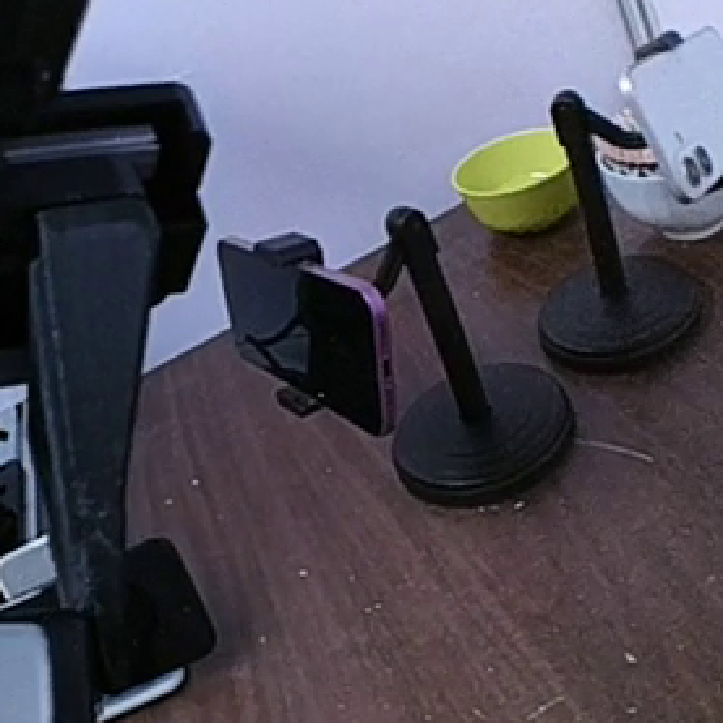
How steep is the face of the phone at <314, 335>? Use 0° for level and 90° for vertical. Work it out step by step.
Normal (right, down, forward): [-0.79, 0.33, -0.52]
Up: [-0.33, -0.80, -0.51]
Result: 75°
